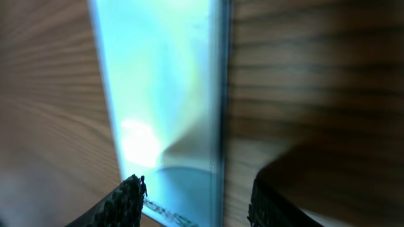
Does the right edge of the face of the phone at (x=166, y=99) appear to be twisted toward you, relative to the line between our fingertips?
Yes

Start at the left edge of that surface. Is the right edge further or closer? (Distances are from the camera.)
Closer

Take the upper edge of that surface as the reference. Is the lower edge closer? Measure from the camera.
No

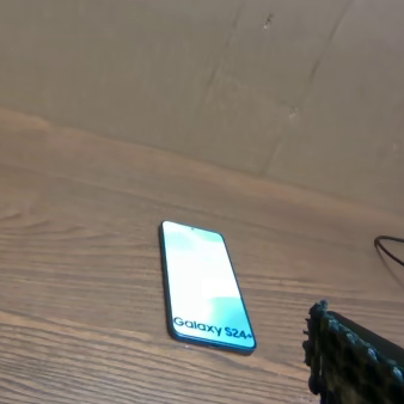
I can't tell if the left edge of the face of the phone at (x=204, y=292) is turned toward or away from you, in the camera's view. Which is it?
Toward

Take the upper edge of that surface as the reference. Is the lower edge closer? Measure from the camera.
Yes

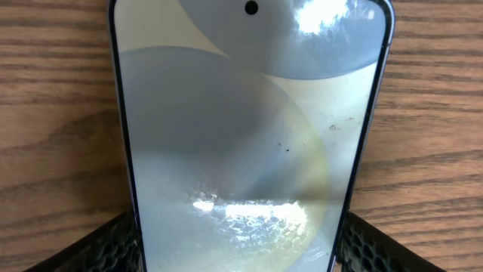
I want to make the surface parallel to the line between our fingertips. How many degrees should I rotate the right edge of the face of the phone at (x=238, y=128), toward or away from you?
Turn it 2 degrees toward me

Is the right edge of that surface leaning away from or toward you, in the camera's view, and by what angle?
1 degree away

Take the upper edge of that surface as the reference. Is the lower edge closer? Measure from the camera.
No

